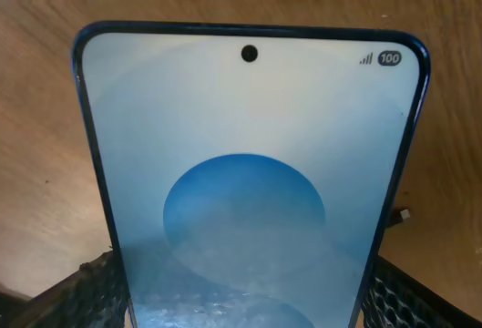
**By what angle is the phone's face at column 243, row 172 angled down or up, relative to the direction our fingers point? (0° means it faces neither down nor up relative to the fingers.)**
0 degrees

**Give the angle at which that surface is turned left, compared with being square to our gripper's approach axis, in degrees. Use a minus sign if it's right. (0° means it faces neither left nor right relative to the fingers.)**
2

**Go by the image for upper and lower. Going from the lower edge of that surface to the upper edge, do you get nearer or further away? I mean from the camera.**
nearer

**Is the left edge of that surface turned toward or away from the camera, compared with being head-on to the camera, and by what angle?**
away from the camera by 4 degrees

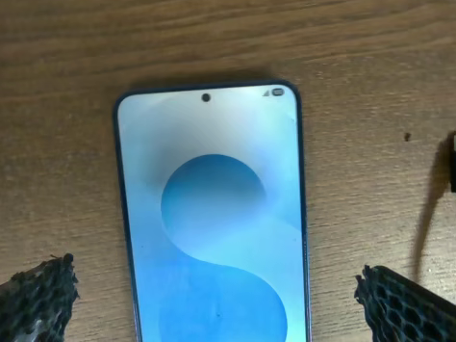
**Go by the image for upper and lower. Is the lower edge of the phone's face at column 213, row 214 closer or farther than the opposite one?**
farther

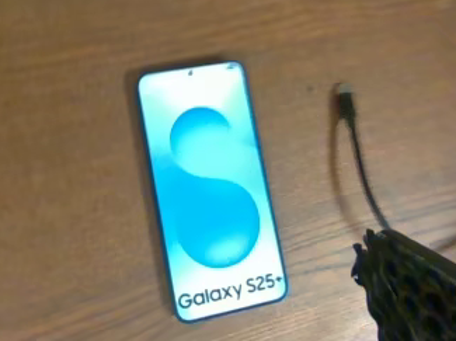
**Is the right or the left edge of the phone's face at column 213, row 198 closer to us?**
the left edge

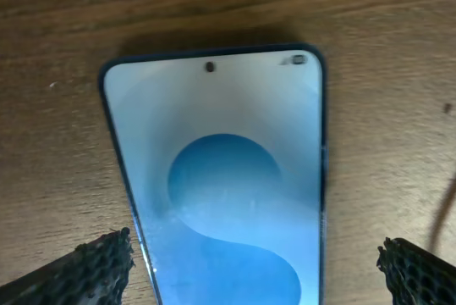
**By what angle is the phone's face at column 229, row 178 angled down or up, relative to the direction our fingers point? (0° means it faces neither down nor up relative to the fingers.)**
up by 5 degrees

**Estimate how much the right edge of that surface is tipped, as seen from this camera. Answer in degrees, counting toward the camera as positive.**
6

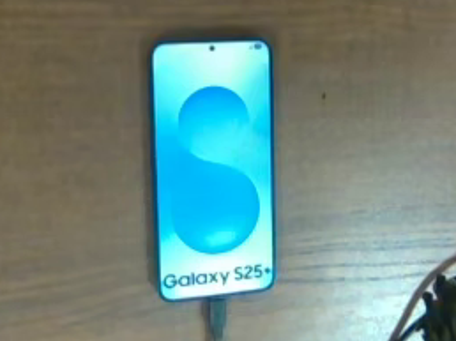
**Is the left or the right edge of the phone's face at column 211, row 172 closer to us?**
the left edge

